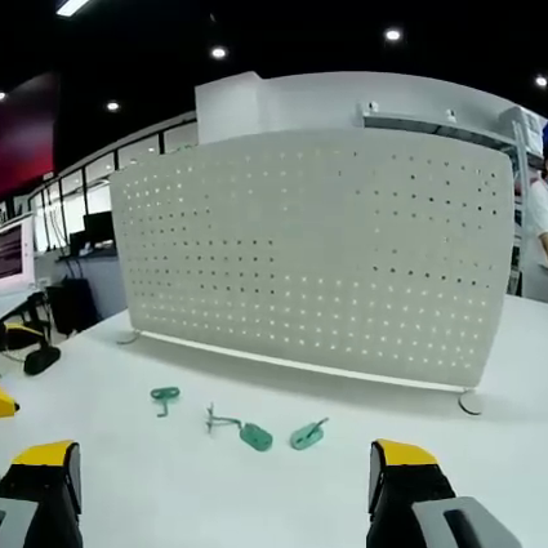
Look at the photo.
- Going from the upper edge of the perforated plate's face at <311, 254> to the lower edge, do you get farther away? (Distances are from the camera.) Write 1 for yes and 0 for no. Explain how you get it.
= Normal (right, down, forward): x=-0.32, y=0.24, z=-0.92
Result: 1
